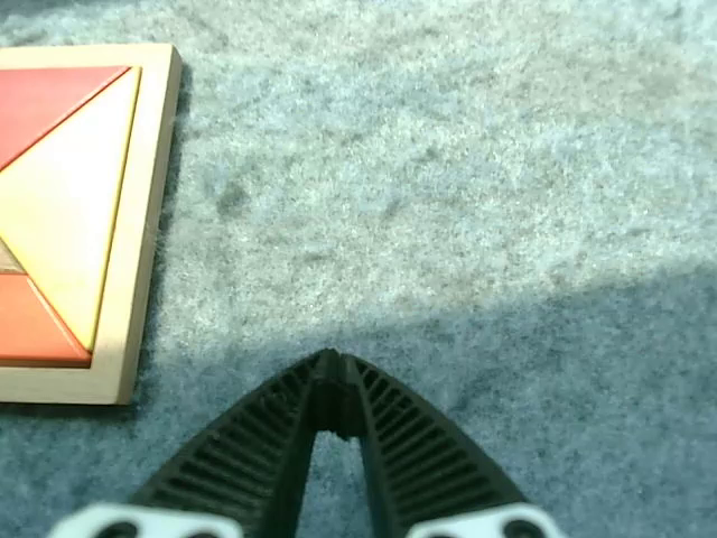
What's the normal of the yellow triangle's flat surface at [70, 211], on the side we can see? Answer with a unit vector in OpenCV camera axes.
[-0.08, -0.27, -0.96]
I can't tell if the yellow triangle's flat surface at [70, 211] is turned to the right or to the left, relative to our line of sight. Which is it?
left
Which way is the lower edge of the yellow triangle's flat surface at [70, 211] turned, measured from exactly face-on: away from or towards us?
towards
